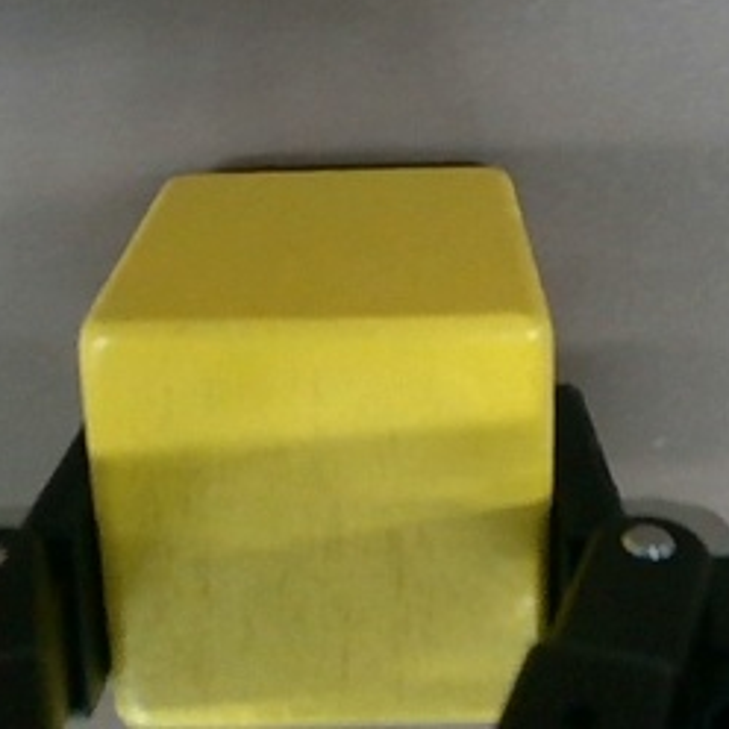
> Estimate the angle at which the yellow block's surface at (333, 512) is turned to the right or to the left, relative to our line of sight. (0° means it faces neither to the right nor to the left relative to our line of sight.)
to the left by 5 deg
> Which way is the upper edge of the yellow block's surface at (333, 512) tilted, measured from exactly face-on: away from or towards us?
towards us
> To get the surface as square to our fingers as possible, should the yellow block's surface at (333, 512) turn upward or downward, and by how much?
turn it upward by 2 deg
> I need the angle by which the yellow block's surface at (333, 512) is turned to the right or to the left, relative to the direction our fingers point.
to the left by 1 deg
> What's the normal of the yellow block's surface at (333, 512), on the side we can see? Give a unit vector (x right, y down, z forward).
(-0.05, 0.43, -0.90)
